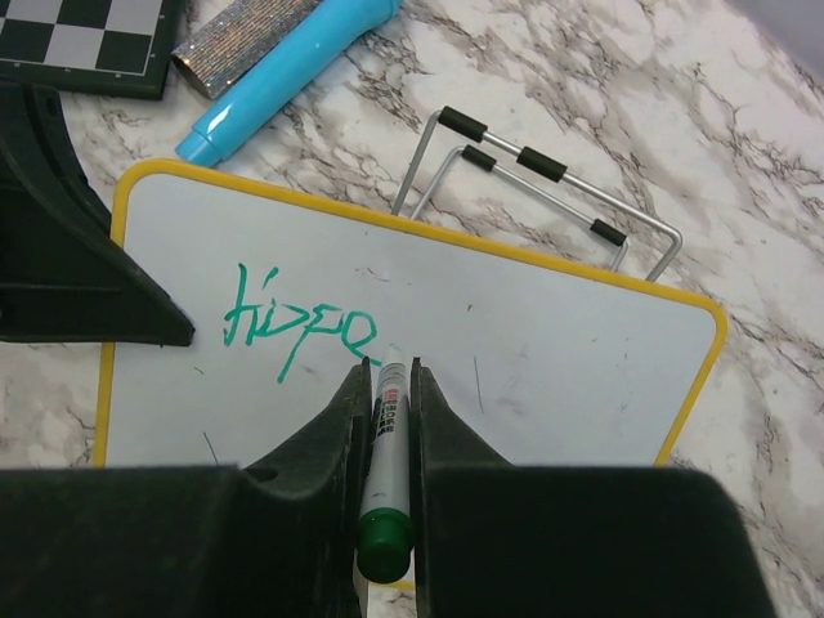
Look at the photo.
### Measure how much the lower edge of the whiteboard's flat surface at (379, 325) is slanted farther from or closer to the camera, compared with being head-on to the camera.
Farther by 18 deg

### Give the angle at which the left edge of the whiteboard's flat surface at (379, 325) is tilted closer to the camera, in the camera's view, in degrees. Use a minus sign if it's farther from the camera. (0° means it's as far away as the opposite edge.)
1

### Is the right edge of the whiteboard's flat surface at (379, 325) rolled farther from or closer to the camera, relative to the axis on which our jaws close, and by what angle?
Farther by 5 deg

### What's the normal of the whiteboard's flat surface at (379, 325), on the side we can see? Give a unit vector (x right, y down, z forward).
x=0.08, y=0.28, z=-0.96

